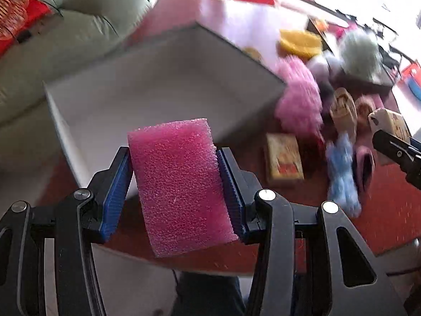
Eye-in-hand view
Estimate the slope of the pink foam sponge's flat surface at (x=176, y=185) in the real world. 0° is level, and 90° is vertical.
19°

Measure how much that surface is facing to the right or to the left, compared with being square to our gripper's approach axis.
Right by 1°

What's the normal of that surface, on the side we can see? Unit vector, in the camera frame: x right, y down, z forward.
(0.18, -0.14, -0.97)

